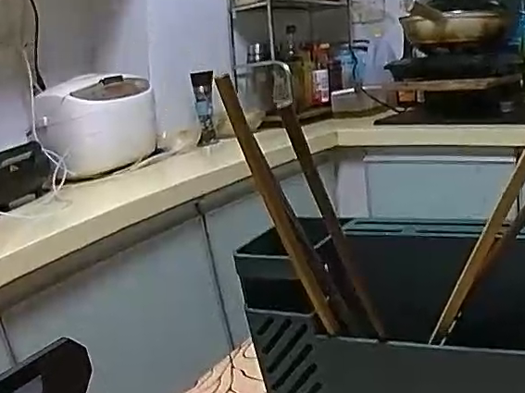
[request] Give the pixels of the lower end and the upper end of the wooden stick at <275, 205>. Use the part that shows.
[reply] <338, 333> and <221, 74>
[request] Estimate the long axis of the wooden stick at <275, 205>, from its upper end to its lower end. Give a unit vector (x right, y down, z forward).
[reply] x=0.39, y=0.81, z=0.43
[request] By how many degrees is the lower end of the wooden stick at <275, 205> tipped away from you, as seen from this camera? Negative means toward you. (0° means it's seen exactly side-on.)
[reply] 28
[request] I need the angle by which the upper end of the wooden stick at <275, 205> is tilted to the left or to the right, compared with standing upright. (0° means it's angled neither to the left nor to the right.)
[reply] 15 degrees left.
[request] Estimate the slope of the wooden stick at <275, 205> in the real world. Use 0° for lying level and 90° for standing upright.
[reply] 70 degrees.
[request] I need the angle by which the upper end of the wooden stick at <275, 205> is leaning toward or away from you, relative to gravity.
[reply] 15 degrees toward.
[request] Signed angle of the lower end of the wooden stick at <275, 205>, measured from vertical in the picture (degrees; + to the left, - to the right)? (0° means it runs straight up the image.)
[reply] -24
